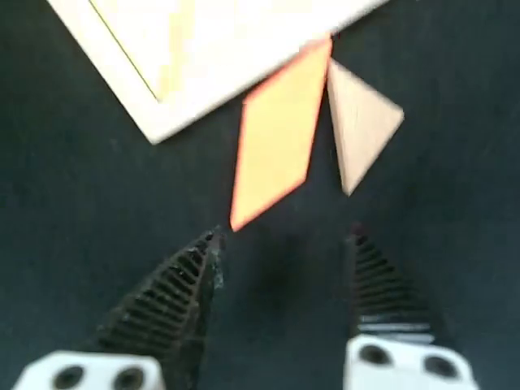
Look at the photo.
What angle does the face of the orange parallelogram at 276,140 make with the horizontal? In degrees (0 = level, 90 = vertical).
1°
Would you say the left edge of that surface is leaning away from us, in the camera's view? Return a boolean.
false
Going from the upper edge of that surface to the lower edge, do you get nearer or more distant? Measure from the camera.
more distant
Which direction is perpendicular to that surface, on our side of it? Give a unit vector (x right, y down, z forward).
(0.15, 0.39, -0.91)
